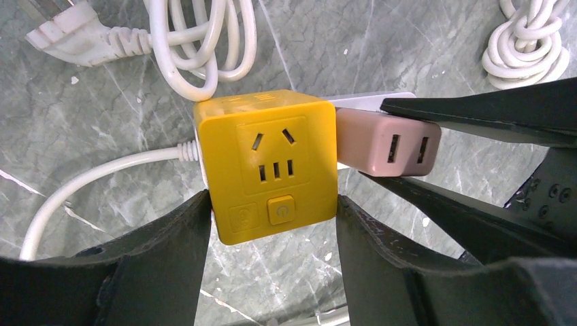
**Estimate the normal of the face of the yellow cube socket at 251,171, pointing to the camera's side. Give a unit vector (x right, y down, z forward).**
(0.32, 0.27, -0.91)

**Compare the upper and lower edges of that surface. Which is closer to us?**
The upper edge

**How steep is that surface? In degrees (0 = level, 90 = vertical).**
2°

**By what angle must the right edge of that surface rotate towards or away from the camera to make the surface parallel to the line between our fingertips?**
Turn it 19° towards the camera

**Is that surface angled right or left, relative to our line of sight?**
Right

